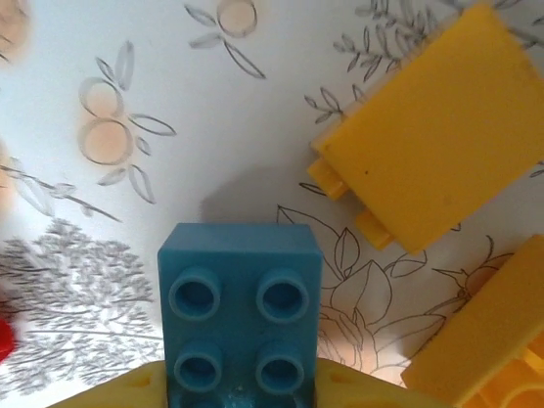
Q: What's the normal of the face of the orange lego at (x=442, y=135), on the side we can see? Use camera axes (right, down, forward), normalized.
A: [0.01, 0.19, -0.98]
